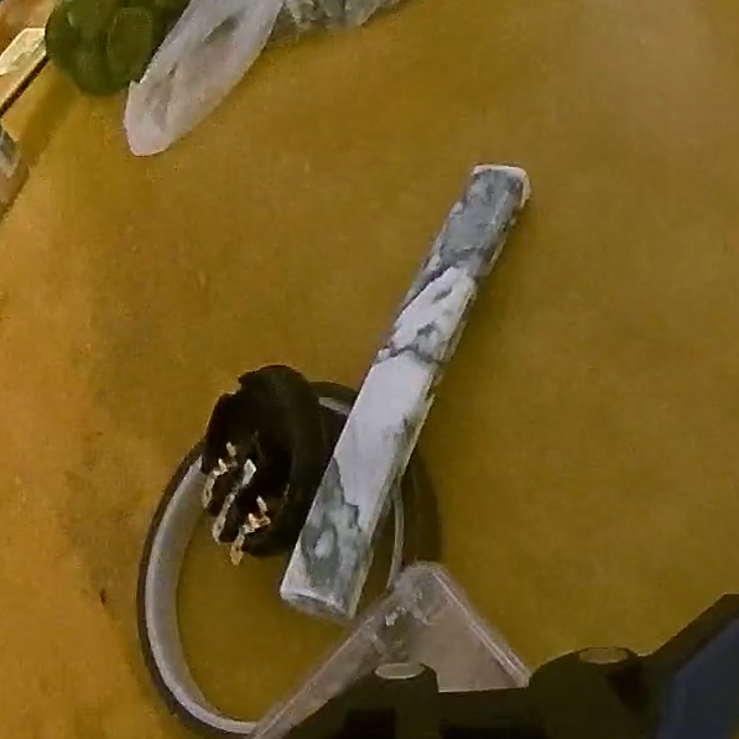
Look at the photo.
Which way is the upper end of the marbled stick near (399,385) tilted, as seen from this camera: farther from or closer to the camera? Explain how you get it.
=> Ends: upper (508,163); lower (314,616)
Axis, lower to upper (right, down, forward): (0.39, -0.80, 0.46)
Result: farther from the camera
